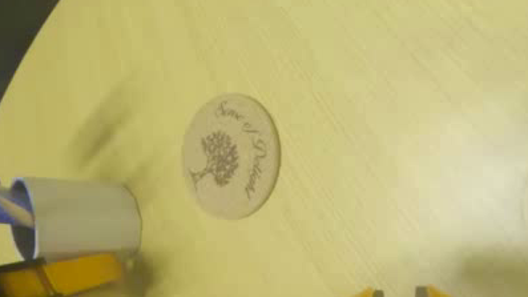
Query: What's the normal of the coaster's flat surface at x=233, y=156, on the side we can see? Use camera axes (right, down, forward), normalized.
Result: (-0.64, -0.11, -0.76)
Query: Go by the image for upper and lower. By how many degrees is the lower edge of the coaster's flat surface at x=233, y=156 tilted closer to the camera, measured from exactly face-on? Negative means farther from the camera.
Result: 7
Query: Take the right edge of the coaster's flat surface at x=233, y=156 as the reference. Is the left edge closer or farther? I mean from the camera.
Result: farther
